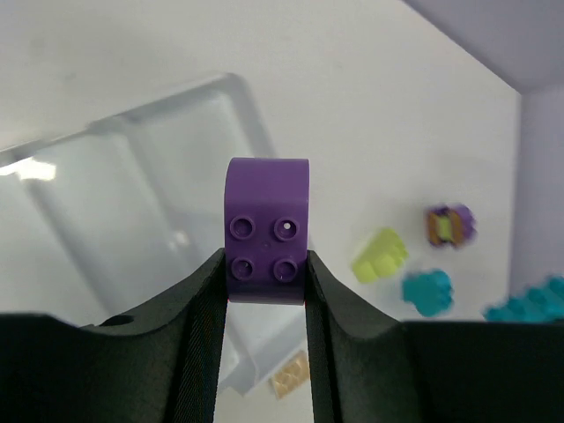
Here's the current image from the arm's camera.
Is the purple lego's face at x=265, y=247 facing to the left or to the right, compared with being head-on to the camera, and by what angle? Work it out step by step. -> Normal (right, down, forward): (0.00, 0.22, -0.98)
Result: 3 deg to the left
